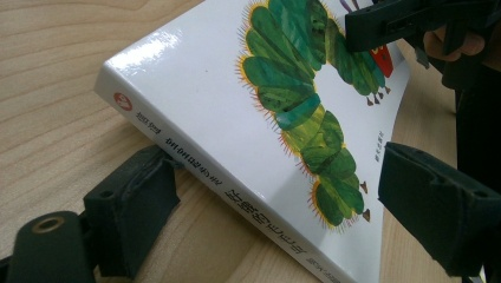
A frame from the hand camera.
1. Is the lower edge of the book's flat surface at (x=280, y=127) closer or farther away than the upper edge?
Closer
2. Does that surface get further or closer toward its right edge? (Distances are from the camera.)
Further
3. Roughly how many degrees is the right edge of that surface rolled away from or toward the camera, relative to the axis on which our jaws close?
35 deg away
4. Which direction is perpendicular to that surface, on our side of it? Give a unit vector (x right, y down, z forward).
[0.57, -0.31, -0.76]
